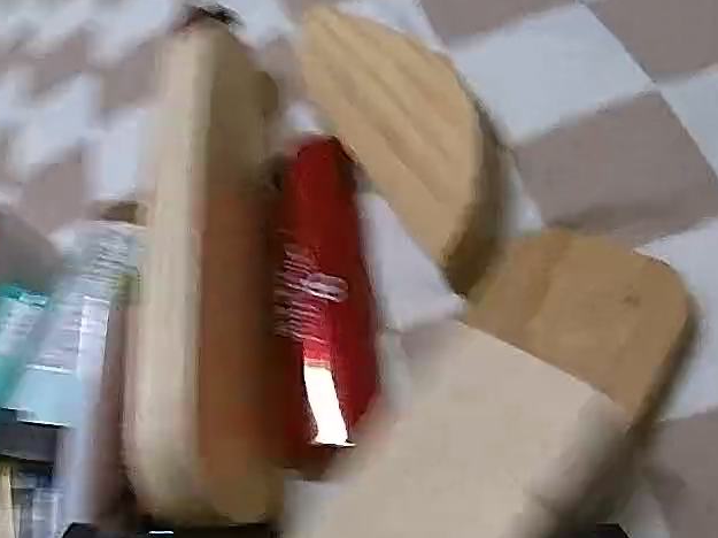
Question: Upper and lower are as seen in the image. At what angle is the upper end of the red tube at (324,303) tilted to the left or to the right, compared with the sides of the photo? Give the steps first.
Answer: Ends: upper (317,134); lower (333,472)
Result: Left by 3 degrees.

